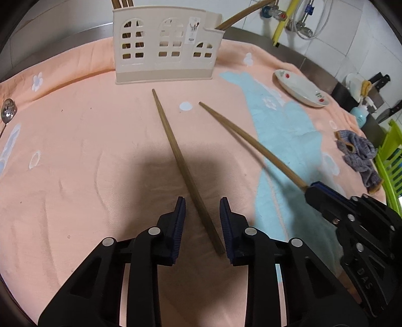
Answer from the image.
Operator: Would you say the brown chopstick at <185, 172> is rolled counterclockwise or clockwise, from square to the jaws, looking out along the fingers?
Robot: CCW
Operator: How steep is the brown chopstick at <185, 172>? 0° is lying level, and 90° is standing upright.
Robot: 0°
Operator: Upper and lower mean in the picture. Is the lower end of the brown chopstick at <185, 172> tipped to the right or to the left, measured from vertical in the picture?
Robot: Right
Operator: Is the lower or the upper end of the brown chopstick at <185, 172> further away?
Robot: Upper
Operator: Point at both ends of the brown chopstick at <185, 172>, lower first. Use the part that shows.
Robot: <222, 253> and <152, 89>
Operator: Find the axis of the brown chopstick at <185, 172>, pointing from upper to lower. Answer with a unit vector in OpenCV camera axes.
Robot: (0.39, 0.79, -0.46)
